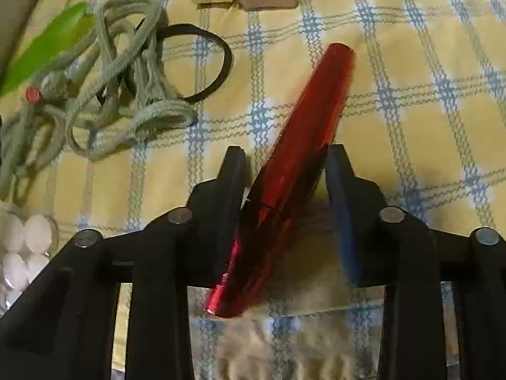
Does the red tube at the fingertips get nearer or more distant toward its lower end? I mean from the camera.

nearer

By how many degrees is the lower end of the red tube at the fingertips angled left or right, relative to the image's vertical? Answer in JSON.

{"direction": "left", "degrees": 24}

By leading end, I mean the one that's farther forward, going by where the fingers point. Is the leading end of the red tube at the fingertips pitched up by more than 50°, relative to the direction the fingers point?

no

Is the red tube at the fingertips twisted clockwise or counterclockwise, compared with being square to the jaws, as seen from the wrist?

clockwise

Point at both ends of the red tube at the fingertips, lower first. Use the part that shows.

<221, 318> and <344, 44>

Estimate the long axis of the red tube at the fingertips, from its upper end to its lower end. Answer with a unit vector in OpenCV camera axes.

x=-0.42, y=0.89, z=-0.17

